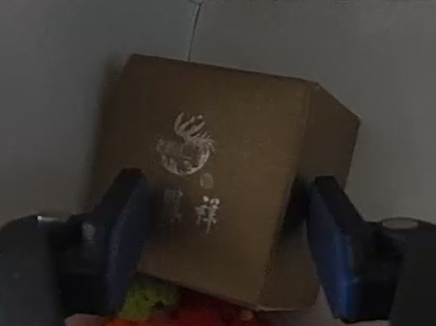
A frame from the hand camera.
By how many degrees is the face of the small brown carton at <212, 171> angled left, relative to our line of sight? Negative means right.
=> 29
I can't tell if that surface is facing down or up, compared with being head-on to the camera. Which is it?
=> Up.
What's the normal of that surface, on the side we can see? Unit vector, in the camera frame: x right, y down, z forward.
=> (-0.47, -0.18, -0.87)
